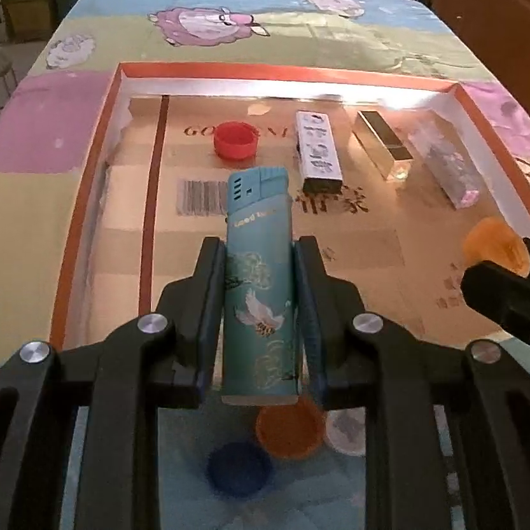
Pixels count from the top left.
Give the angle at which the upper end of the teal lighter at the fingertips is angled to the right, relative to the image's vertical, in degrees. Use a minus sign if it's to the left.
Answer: -1
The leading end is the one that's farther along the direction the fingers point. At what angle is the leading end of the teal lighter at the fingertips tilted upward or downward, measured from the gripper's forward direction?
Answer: 40° upward.
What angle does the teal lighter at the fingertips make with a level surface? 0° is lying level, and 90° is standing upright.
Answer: 13°.
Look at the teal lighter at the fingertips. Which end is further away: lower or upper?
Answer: The upper end.
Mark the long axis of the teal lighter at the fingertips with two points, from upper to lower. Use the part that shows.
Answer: 259,167 and 261,405
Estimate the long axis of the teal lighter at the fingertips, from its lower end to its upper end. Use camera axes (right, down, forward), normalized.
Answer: x=-0.01, y=-0.96, z=0.29
